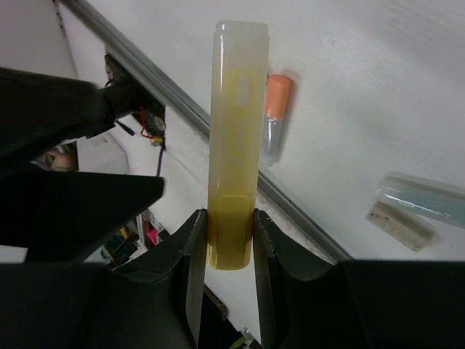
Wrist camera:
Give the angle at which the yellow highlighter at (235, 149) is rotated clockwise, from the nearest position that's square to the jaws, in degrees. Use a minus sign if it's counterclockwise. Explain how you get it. Ends: upper (242, 21); lower (229, 269)
Axis, lower to upper (right, down, forward): [0.05, -0.95, -0.31]
Fingers: [0.00, -0.76, 0.65]
Result: 4
